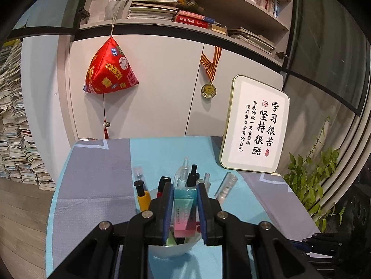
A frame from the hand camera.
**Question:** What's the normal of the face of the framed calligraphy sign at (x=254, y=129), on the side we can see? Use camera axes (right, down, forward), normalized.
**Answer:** (0.06, 0.13, -0.99)

